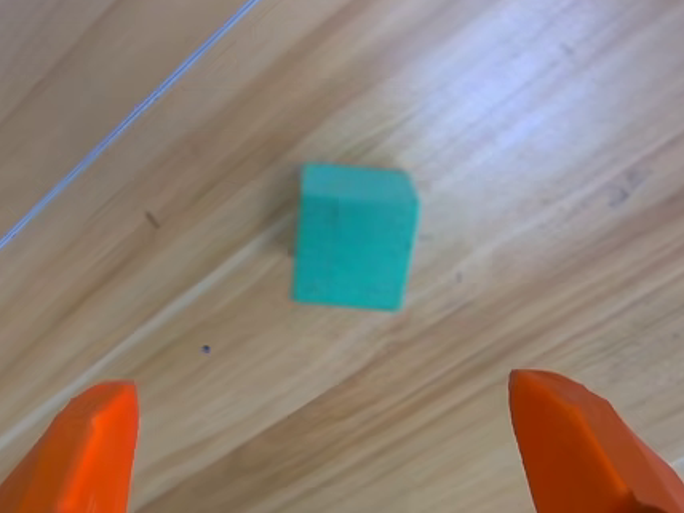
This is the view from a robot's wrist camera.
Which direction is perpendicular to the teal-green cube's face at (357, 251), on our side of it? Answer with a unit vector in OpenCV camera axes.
(0.03, 0.37, -0.93)

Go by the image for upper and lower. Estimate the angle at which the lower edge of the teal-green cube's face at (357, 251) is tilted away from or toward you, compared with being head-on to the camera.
21° away

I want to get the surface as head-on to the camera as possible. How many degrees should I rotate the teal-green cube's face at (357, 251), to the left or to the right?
turn it 3° left

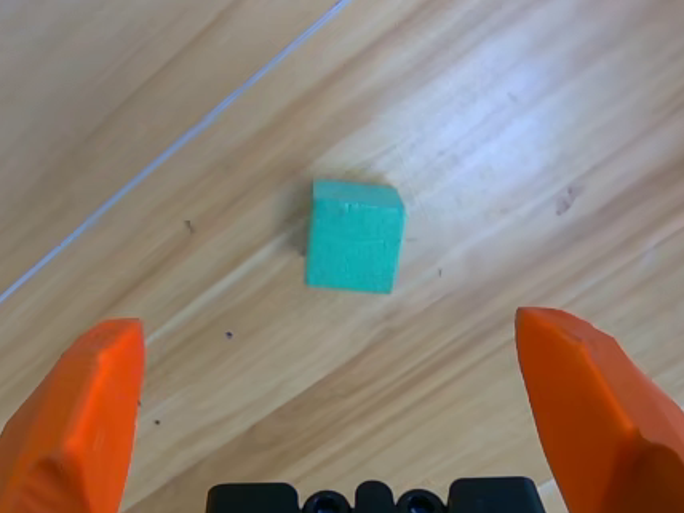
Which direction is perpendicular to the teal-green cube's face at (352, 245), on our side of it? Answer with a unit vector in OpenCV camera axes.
(0.05, 0.31, -0.95)

